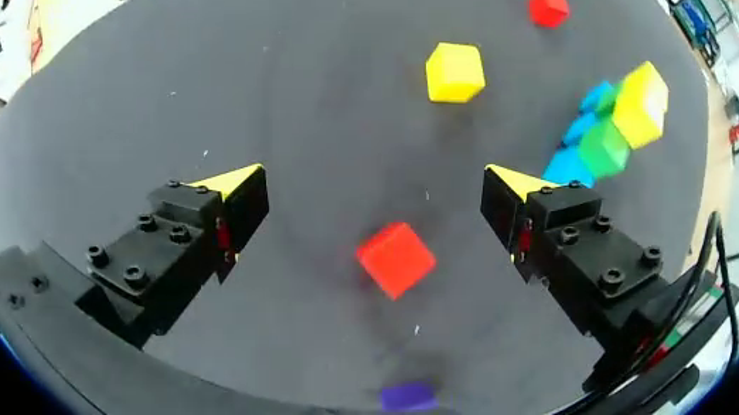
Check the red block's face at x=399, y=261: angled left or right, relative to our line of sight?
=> right
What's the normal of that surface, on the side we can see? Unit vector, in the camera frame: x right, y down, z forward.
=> x=0.14, y=-0.02, z=-0.99
